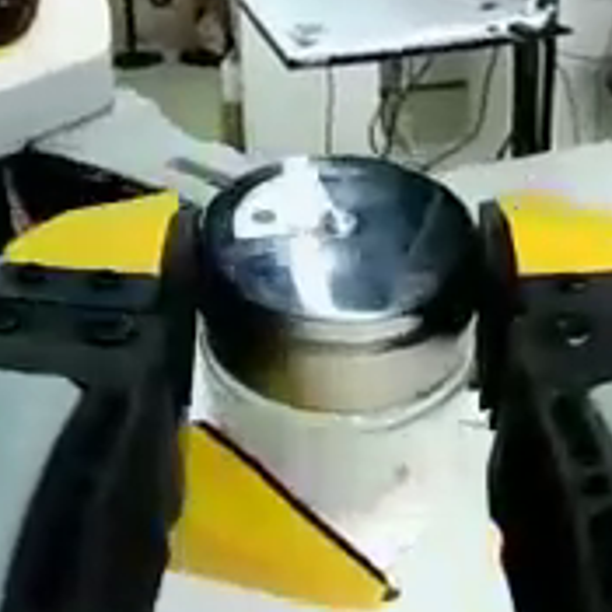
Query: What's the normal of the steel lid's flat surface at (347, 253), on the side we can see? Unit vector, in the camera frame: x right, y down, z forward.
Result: x=0.03, y=-0.66, z=-0.75
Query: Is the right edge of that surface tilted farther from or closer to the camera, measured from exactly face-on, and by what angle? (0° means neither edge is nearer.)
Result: Farther by 5°
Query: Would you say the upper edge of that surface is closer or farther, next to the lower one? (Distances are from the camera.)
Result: Farther
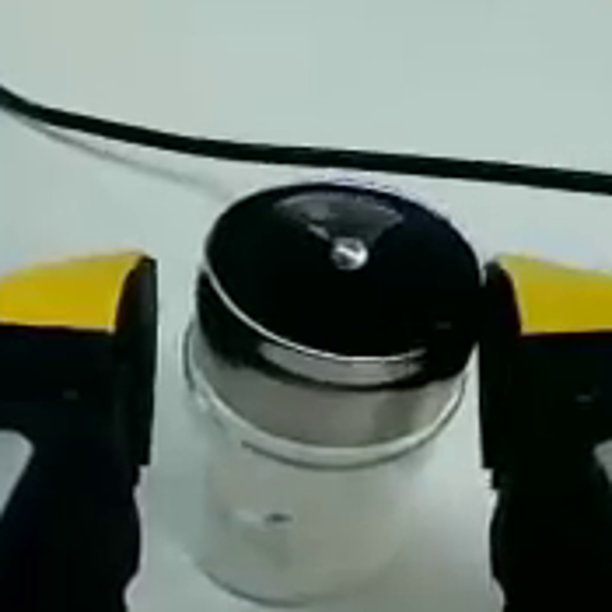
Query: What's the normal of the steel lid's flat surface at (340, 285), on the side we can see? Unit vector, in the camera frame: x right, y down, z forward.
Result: x=0.11, y=-0.66, z=-0.74
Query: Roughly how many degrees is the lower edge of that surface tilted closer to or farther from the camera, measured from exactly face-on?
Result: Closer by 43°
